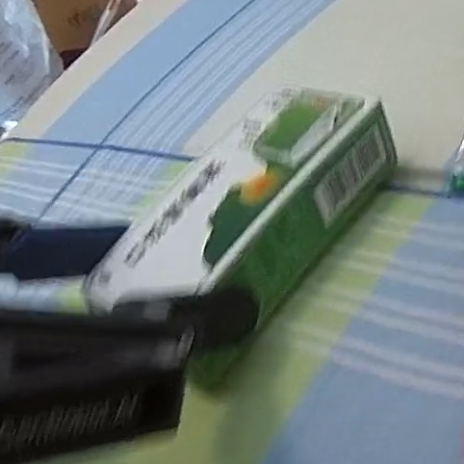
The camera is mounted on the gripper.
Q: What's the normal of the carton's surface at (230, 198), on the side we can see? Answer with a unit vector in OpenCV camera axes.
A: x=-0.38, y=-0.70, z=-0.61
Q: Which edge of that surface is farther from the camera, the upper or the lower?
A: The upper edge.
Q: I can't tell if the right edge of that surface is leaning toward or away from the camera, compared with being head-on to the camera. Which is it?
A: Toward the camera.
